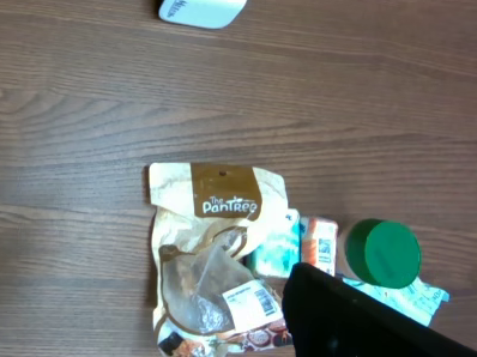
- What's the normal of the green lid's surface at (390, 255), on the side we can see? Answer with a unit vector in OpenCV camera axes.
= x=0.49, y=-0.05, z=-0.87
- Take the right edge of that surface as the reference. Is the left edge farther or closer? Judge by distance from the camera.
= Closer.
